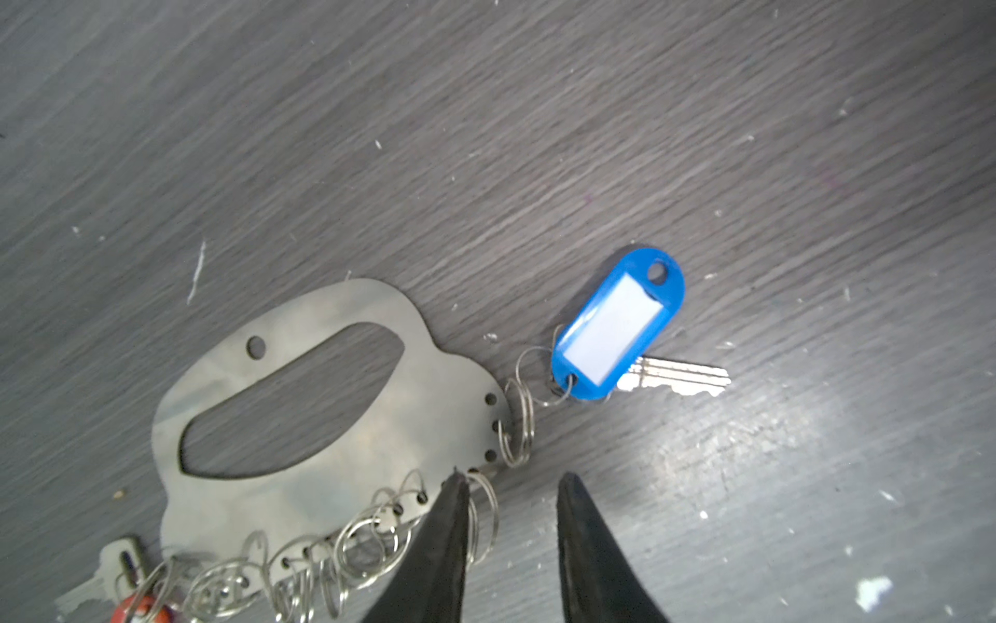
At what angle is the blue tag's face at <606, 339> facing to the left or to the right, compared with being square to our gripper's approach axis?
Left by 9 deg
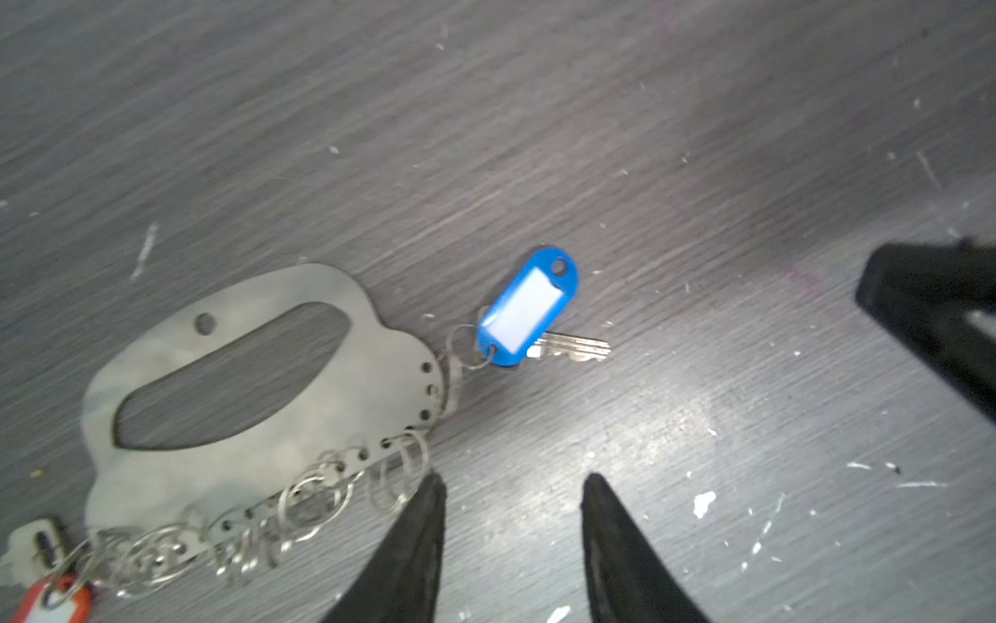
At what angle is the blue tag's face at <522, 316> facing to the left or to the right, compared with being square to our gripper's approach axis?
Right by 1 deg
